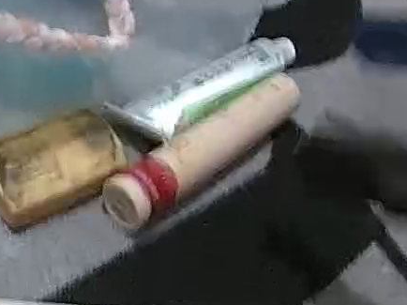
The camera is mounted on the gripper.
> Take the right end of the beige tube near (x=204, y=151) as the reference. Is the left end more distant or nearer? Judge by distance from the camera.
nearer
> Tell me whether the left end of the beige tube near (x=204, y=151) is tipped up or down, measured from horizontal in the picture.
down
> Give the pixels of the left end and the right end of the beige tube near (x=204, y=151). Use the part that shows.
(x=108, y=215) and (x=297, y=85)
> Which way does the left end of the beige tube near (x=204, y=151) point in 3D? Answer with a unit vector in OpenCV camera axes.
x=-0.63, y=0.42, z=-0.66
